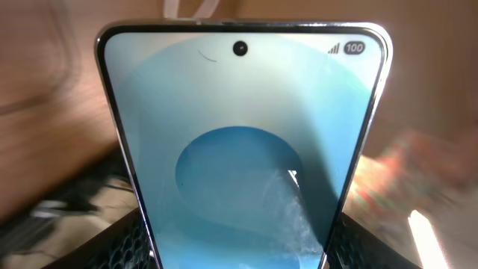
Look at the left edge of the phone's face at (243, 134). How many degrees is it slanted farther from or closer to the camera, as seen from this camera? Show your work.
Normal (right, down, forward): x=-0.02, y=0.48, z=-0.88
Result: 0 deg
